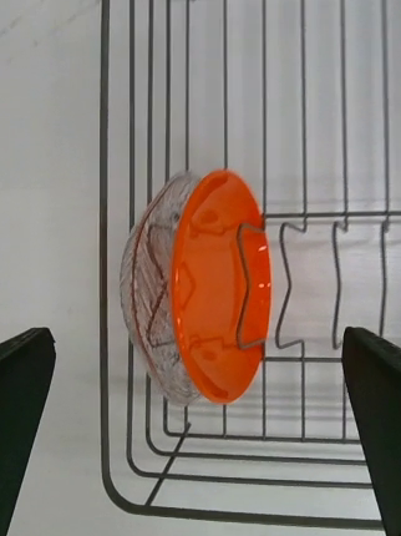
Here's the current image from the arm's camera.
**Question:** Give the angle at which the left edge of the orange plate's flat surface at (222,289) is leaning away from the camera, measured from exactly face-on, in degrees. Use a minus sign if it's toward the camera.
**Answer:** -58

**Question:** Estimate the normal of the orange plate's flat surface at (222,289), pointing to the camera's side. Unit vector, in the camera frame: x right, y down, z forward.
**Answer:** (0.83, -0.01, -0.56)

